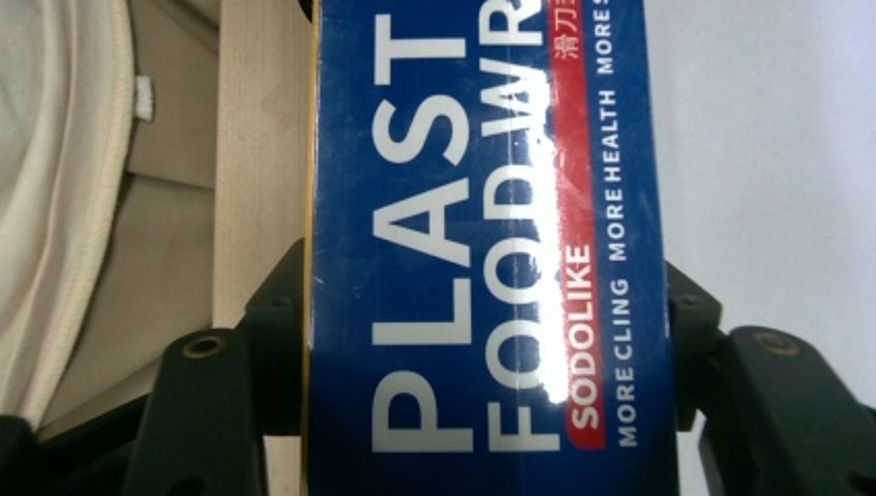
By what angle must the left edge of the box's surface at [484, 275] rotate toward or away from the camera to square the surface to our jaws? turn it 2° toward the camera
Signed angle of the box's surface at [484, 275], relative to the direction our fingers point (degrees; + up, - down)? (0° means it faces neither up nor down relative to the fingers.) 26
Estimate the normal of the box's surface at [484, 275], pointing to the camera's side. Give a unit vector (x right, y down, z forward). (-0.02, -0.14, -0.99)
